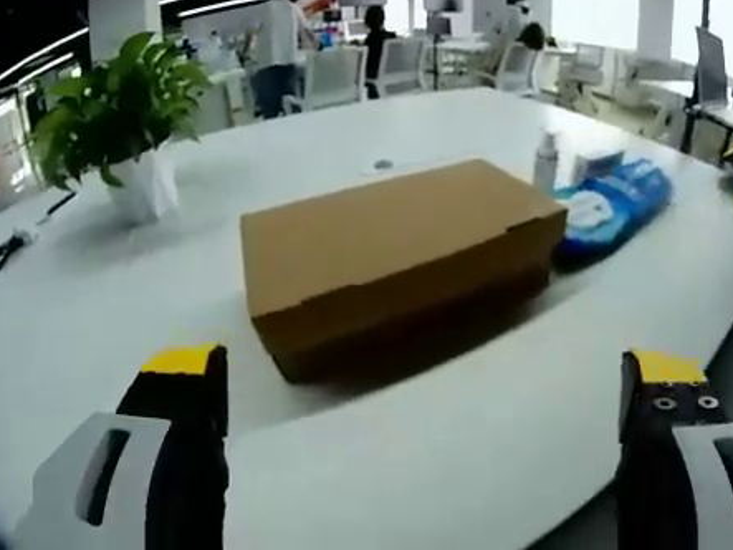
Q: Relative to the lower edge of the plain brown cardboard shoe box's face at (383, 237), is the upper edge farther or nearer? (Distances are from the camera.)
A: Farther.
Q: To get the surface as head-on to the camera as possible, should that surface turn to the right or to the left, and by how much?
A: Turn it right by 9°.
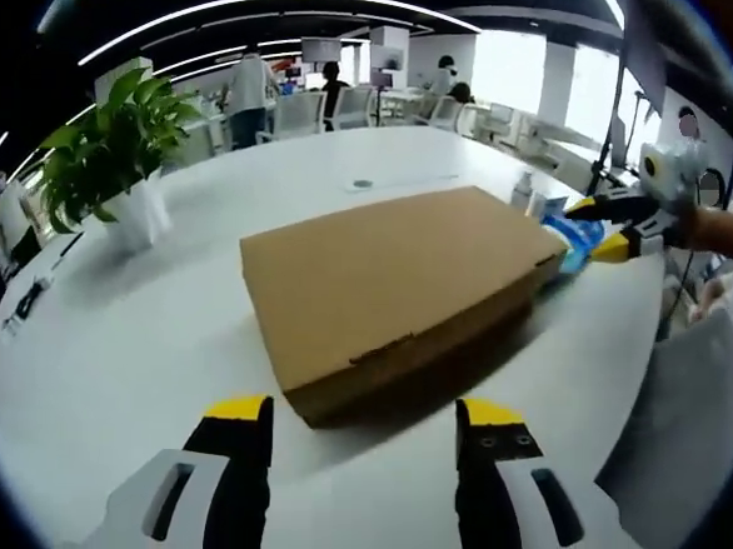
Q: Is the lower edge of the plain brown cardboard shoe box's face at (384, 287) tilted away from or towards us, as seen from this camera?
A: Towards.
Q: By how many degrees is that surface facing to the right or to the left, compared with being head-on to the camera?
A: Right by 4°.
